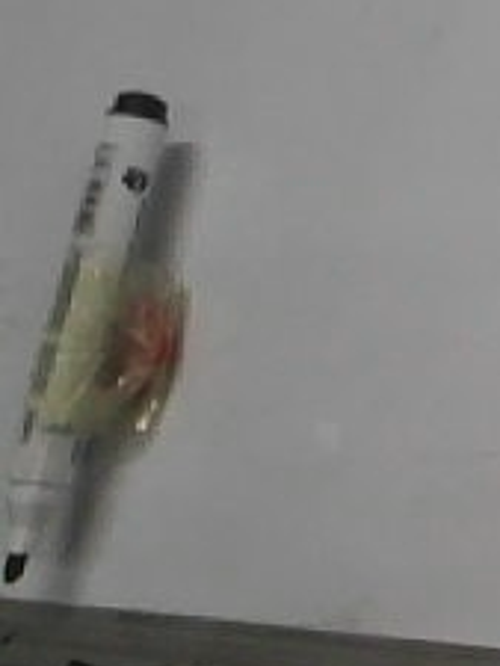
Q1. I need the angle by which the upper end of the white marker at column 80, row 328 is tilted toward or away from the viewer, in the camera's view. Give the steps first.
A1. Ends: upper column 141, row 92; lower column 16, row 582
Axis, lower to upper (right, down, forward): [0.17, -0.98, 0.07]
Result: away by 3 deg

